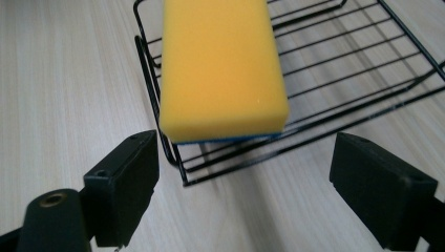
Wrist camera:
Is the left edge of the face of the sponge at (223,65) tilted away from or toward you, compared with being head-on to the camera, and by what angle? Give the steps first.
Normal (right, down, forward): [-0.06, -0.36, -0.93]
Result: away by 4 degrees
